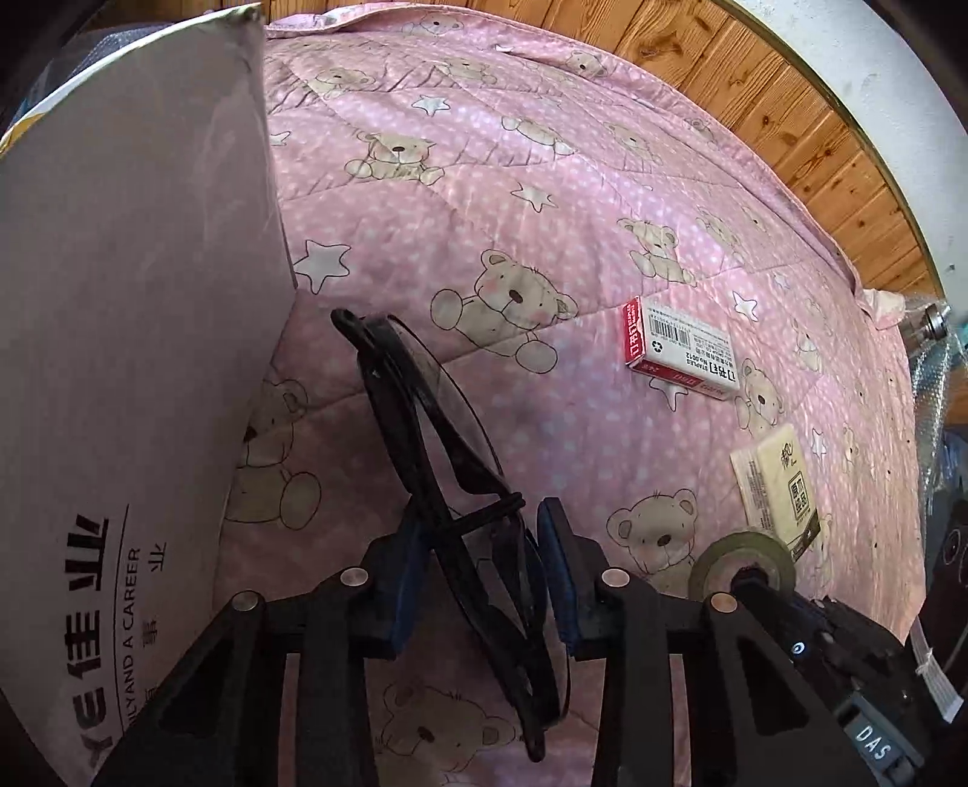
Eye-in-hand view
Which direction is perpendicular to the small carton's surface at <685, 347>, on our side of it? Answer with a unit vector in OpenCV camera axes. (0.22, -0.33, -0.92)
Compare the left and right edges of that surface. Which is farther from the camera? right
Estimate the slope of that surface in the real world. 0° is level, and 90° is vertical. 2 degrees
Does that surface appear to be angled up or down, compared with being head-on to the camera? up
